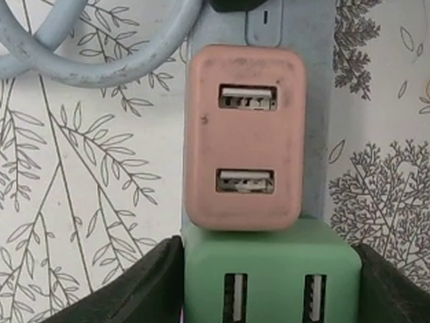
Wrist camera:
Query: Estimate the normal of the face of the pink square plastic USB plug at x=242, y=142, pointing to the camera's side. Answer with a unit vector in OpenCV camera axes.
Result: [0.04, 0.05, -1.00]
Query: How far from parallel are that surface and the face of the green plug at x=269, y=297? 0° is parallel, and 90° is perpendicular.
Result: 1 degree
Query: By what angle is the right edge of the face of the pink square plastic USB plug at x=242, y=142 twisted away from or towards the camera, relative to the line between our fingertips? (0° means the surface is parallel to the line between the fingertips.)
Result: 9 degrees away from the camera
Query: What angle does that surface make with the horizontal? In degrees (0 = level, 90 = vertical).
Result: 1 degree
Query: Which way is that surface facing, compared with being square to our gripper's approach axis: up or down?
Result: Up
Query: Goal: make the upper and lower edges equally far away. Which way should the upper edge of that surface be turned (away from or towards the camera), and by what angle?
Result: Turn it 1 degree away from the camera
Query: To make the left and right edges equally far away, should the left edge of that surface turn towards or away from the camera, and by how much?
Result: Turn it 5 degrees away from the camera
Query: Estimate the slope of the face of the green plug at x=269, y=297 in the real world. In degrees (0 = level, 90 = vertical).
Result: 2 degrees
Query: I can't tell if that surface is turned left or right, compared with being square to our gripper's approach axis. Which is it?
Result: Right
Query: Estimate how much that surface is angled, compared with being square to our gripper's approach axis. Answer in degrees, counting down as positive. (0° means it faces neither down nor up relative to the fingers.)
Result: -43
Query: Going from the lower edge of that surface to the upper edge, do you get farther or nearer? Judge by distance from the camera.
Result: Nearer
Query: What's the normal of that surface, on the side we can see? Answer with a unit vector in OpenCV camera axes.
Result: [0.03, 0.07, -1.00]
